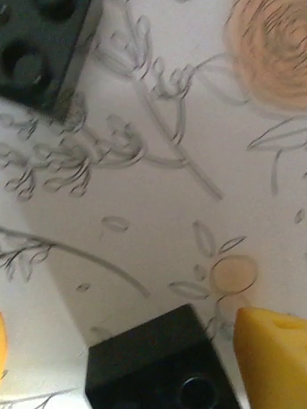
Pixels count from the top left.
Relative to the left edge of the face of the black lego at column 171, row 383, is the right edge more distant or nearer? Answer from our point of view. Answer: more distant
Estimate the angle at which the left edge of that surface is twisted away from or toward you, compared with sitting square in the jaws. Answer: toward by 1 degree
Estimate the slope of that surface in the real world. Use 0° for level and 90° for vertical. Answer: 3 degrees
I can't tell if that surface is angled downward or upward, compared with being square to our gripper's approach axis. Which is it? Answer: up
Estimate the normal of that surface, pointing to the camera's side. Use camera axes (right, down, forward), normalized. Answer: (0.13, 0.06, -0.99)
